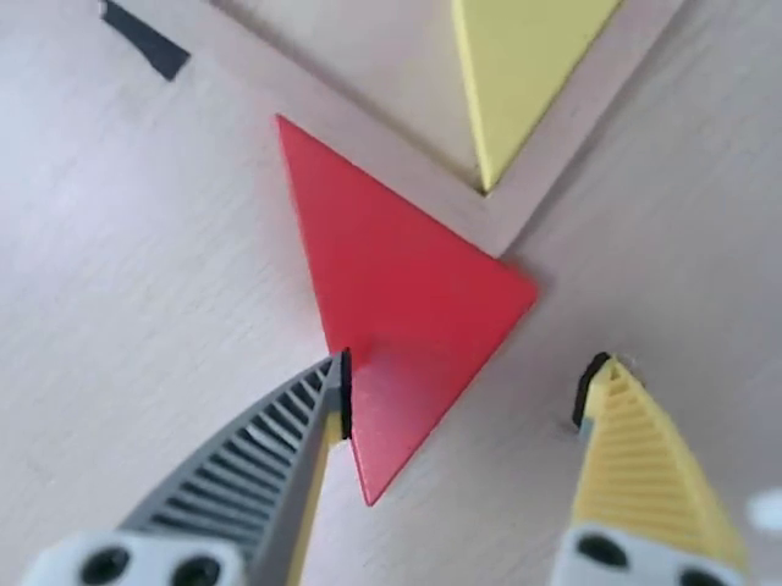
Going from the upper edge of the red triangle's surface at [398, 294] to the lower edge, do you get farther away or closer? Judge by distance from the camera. Farther away.
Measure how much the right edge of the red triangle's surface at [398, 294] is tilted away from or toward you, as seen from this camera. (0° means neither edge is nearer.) 1° away.
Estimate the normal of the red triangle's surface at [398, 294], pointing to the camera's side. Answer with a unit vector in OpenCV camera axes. (0.00, 0.21, -0.98)
